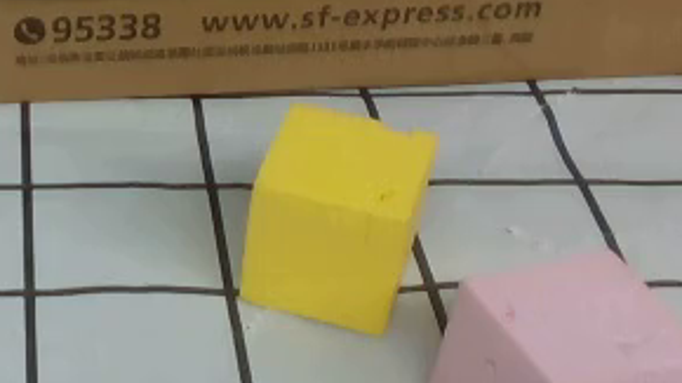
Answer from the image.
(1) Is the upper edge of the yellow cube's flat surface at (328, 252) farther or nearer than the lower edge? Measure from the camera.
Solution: nearer
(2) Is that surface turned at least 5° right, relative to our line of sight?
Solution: no
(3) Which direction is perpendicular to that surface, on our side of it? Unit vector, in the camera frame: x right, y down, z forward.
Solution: (-0.20, 0.59, -0.78)
